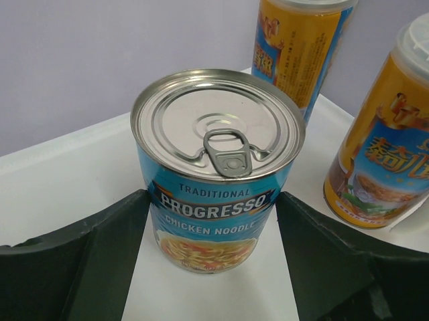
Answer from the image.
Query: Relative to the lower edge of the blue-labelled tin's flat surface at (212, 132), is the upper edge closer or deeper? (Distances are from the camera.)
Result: Deeper
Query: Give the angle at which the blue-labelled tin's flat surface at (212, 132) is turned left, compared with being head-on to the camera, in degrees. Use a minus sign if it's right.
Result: -7
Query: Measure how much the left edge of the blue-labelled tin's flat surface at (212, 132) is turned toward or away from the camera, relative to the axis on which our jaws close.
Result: 5 degrees toward
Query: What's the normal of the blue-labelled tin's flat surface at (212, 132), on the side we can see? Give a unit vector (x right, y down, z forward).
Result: (0.08, -0.66, -0.75)
